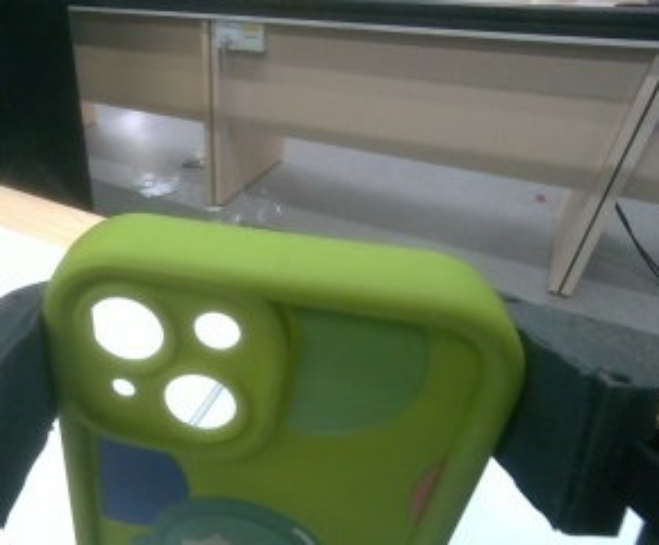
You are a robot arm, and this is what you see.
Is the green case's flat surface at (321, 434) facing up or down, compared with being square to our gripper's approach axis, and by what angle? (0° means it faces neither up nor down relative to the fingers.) 5° down
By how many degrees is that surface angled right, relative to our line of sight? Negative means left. 3
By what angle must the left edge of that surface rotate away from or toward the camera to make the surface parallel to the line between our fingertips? turn it 8° toward the camera
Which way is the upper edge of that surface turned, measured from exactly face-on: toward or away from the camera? toward
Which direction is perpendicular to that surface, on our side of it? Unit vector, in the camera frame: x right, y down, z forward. x=0.08, y=0.38, z=-0.92
